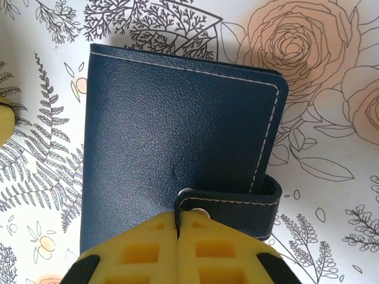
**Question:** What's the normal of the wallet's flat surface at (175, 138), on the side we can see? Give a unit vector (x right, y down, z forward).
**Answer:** [-0.19, 0.29, -0.94]

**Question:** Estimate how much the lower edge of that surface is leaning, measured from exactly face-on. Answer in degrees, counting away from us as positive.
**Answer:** 17

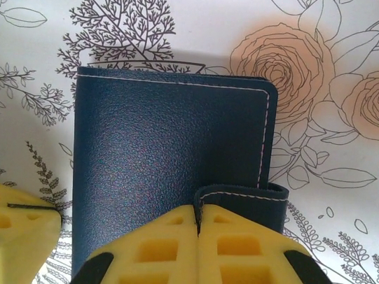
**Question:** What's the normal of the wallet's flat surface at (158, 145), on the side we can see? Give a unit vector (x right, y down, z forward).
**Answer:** [-0.18, 0.19, -0.96]

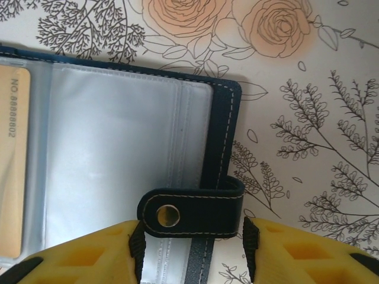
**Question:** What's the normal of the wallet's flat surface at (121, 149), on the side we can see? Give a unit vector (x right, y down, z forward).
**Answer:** [0.00, 0.14, -0.99]

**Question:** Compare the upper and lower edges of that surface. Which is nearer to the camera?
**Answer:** upper

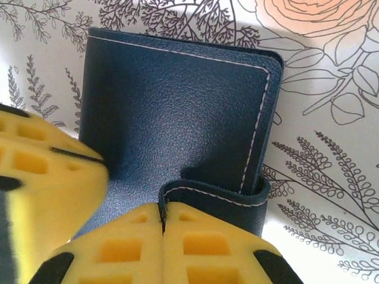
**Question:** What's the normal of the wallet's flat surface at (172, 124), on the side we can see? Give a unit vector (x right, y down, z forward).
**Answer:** [-0.41, 0.24, -0.88]

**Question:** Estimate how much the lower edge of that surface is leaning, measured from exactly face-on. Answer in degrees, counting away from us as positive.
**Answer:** 12

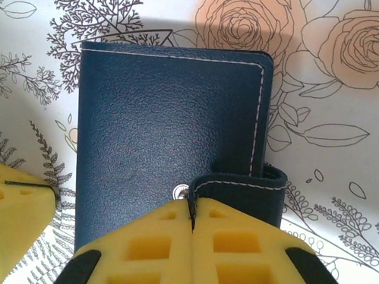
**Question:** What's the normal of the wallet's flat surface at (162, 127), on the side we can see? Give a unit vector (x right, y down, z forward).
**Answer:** [-0.32, 0.22, -0.92]

